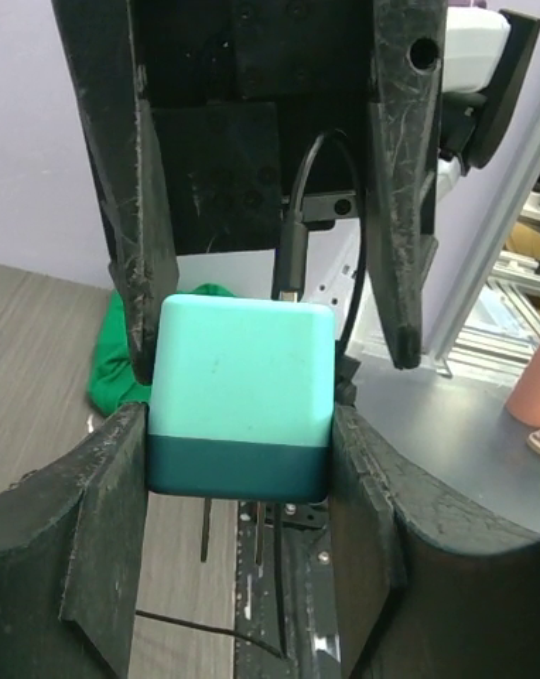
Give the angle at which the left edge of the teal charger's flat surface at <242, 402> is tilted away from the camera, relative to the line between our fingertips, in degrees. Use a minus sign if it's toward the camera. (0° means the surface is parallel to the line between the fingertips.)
0
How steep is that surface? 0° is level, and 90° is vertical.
54 deg
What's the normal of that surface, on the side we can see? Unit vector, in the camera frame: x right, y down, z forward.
(0.04, -0.12, -0.99)
